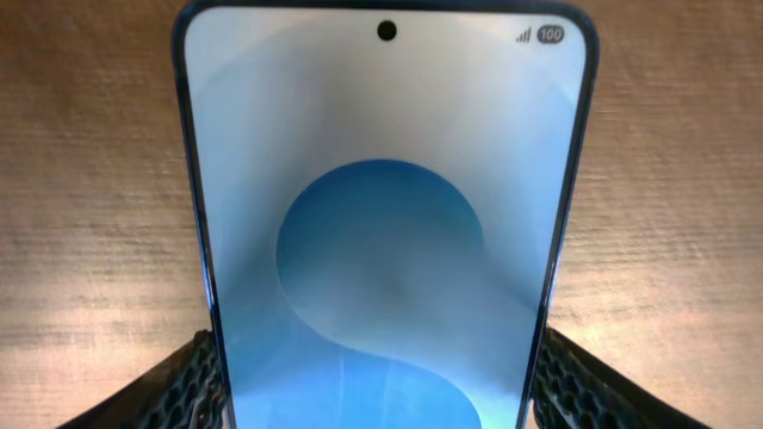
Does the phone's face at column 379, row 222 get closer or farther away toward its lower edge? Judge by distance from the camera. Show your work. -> Normal (right, down, forward): (0.02, 0.30, -0.95)
Result: Farther away
